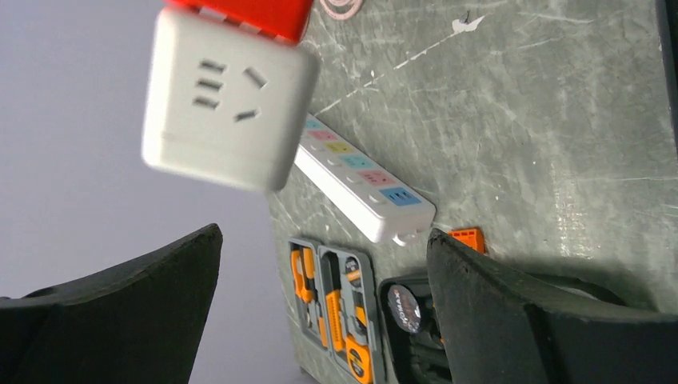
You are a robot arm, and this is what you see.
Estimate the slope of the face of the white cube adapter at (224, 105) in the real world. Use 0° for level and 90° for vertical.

67 degrees

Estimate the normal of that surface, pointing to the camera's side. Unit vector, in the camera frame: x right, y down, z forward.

(0.16, 0.34, -0.93)

